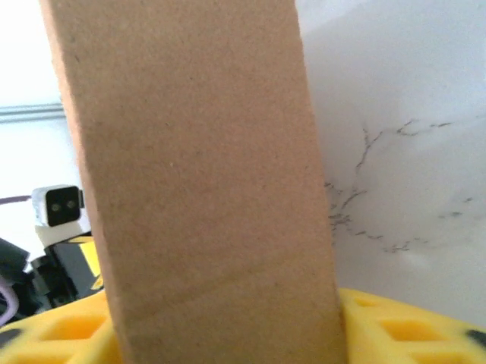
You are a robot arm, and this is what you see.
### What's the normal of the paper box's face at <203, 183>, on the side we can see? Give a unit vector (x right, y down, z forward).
[0.33, 0.06, -0.94]

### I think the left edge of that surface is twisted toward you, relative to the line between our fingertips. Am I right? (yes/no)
Yes.

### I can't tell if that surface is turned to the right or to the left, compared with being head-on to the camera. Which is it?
Right.

